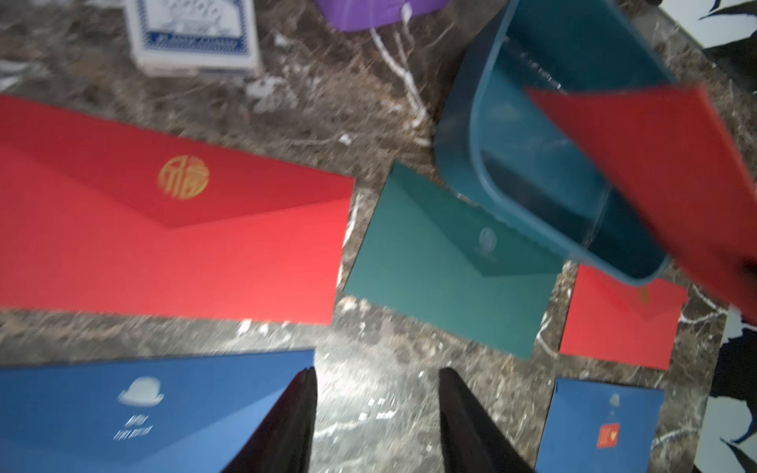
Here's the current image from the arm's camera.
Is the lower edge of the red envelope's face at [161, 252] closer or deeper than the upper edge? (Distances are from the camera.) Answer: deeper
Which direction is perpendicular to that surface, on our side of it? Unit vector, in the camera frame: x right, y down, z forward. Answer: x=0.33, y=0.11, z=-0.94
